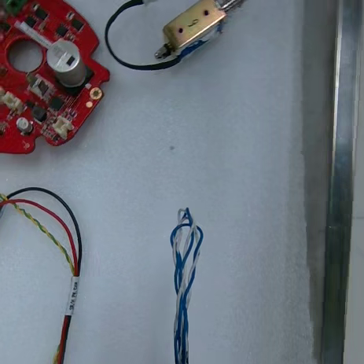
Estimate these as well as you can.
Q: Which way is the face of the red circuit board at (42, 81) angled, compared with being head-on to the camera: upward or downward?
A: Upward.
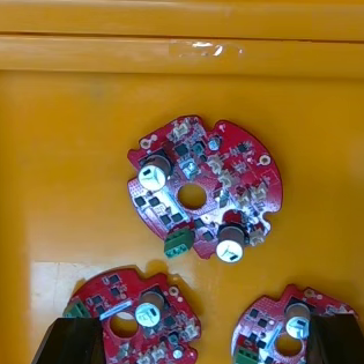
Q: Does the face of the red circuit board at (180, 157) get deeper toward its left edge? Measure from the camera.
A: Yes.
